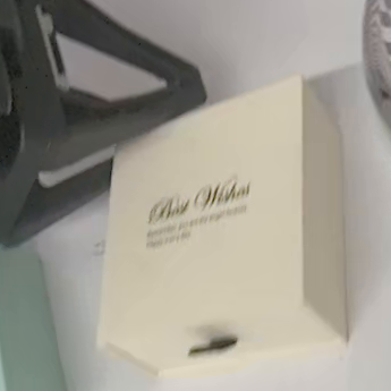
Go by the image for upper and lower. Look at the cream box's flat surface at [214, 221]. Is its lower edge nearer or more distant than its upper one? nearer
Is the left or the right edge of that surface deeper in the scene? the left edge
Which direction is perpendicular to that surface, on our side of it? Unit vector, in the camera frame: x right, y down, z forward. (-0.54, -0.43, -0.73)
